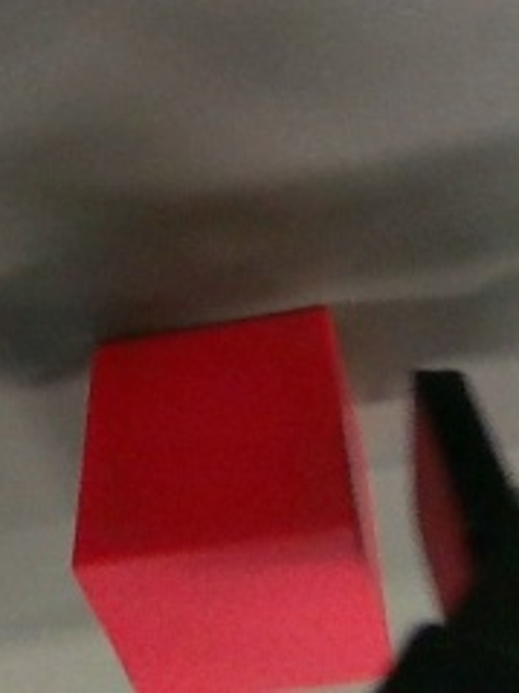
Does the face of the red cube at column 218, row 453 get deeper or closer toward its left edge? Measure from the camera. Deeper
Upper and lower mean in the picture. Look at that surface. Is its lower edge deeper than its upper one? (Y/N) N
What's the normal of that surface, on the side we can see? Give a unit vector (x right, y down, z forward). x=-0.18, y=-0.51, z=-0.84
